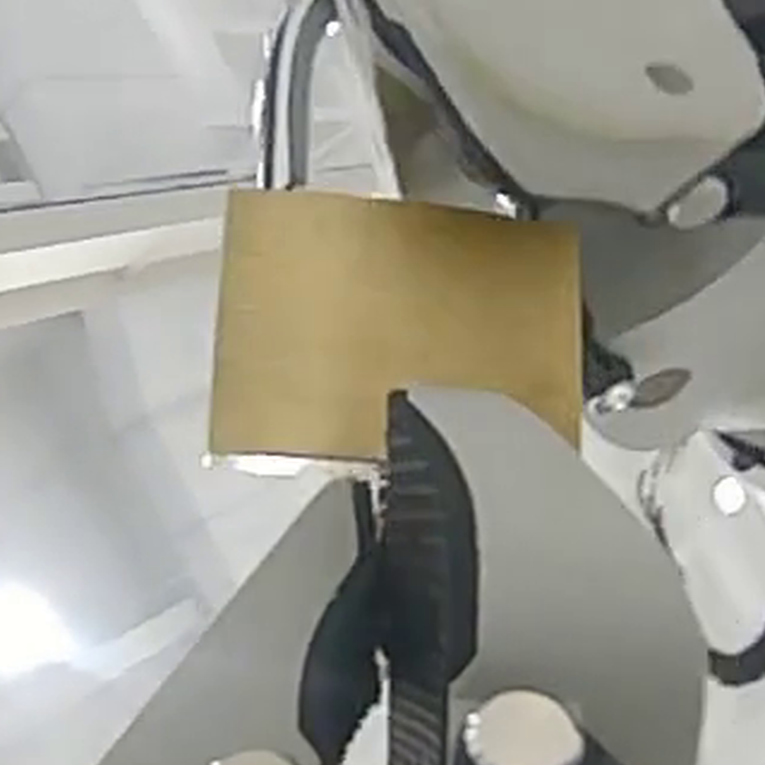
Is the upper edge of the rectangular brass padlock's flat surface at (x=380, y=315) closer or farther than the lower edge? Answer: Farther
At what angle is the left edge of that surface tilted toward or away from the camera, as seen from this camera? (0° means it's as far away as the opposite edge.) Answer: 2 deg toward the camera
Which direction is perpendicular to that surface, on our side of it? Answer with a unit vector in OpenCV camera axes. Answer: [0.03, -0.24, -0.97]
